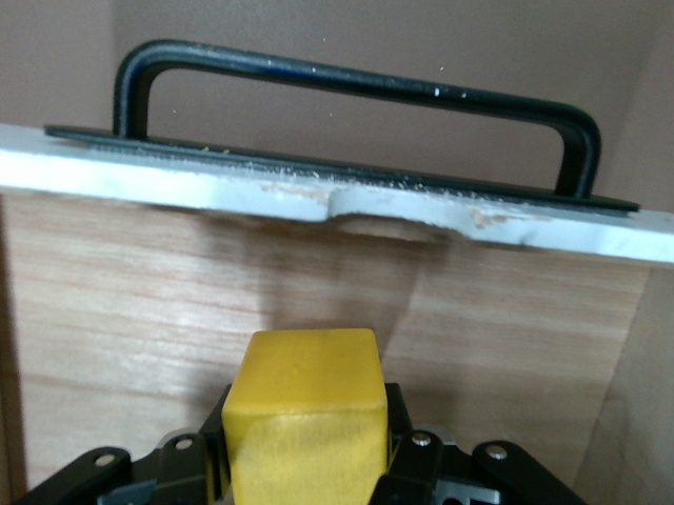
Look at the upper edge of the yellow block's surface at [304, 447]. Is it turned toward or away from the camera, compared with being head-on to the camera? Toward.
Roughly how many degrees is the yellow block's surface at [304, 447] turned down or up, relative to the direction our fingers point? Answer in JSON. {"direction": "down", "degrees": 5}
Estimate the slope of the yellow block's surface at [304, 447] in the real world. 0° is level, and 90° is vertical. 6°.
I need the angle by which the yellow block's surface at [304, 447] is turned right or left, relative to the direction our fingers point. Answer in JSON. {"direction": "right", "degrees": 2}
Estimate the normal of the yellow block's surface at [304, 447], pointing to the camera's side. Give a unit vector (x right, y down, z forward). x=0.04, y=0.20, z=-0.98
